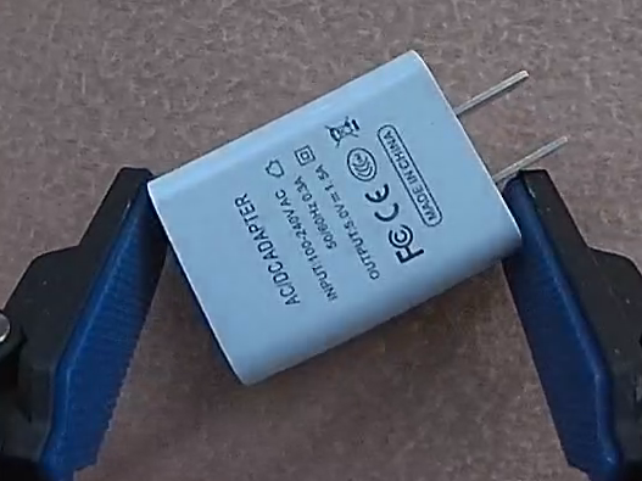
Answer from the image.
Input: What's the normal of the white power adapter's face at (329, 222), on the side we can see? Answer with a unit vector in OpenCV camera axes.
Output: x=-0.05, y=-0.10, z=-0.99
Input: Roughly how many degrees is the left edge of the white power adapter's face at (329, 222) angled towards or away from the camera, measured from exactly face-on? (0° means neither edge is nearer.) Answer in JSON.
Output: {"direction": "away", "degrees": 2}
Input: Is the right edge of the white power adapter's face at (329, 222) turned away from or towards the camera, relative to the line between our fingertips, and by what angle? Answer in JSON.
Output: {"direction": "towards", "degrees": 2}
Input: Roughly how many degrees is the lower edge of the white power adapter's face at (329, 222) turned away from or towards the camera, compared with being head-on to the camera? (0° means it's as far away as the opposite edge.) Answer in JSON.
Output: {"direction": "towards", "degrees": 7}
